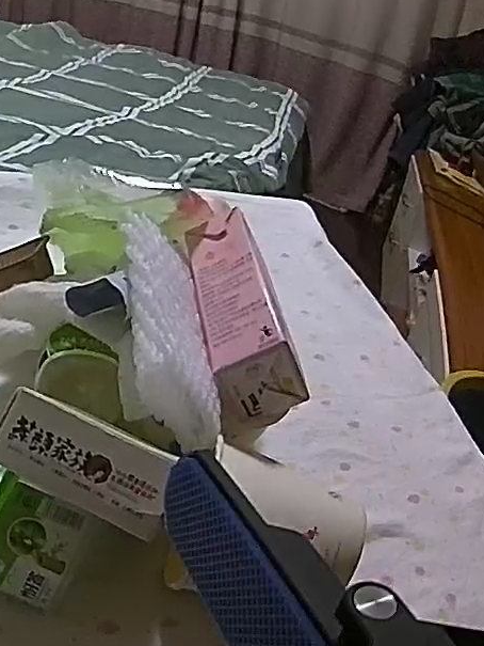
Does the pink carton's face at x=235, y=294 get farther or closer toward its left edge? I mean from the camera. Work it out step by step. Normal (right, down, forward): x=-0.32, y=-0.67, z=-0.67
Result: farther
